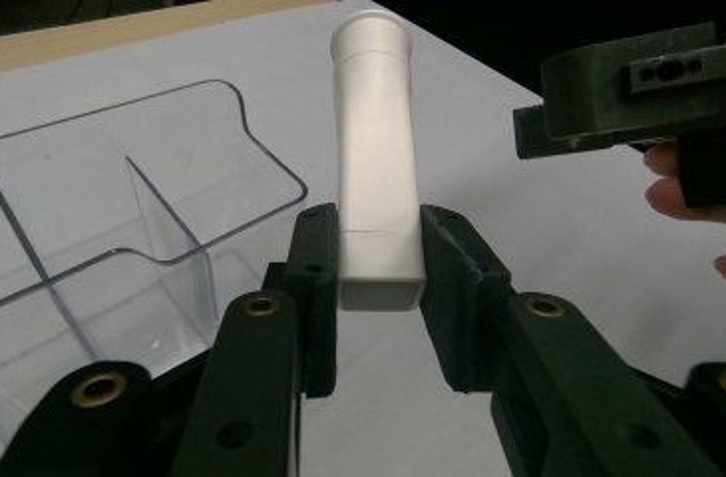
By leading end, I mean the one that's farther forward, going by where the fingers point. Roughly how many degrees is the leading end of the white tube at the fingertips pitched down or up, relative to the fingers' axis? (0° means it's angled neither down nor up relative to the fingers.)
47 deg up
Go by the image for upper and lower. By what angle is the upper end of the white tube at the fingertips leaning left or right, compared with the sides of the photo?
3 deg left
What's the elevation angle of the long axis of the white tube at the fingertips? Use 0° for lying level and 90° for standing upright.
15 deg
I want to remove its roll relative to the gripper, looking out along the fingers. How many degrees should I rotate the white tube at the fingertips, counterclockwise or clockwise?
turn it 1 deg clockwise
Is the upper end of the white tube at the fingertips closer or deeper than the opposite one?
deeper
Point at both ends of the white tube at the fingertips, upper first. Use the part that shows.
<369, 10> and <384, 309>
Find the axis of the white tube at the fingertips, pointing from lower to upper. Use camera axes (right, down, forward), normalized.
x=-0.03, y=-0.90, z=0.43
